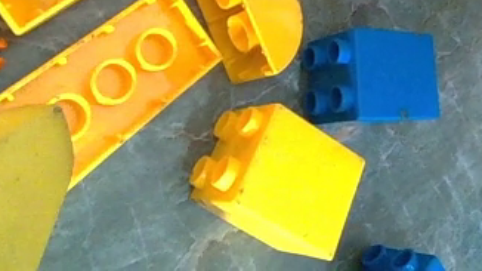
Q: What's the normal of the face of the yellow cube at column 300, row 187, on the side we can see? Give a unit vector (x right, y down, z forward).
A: (0.46, -0.03, -0.89)
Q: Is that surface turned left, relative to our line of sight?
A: No
